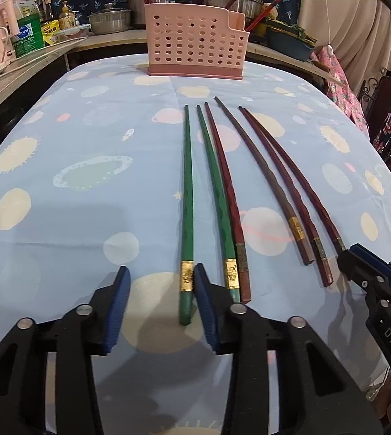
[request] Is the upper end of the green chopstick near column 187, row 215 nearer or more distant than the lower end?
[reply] More distant
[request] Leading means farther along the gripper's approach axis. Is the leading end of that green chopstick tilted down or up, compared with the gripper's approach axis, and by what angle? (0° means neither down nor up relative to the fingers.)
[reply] 43° up
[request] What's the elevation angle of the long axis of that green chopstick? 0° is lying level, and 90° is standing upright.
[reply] 0°
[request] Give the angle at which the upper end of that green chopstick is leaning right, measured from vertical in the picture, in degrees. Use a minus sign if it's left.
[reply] 0
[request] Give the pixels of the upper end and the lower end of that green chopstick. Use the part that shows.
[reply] column 185, row 105 and column 184, row 325
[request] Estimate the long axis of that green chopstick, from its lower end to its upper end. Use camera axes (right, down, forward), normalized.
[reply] (-0.01, -0.85, 0.53)
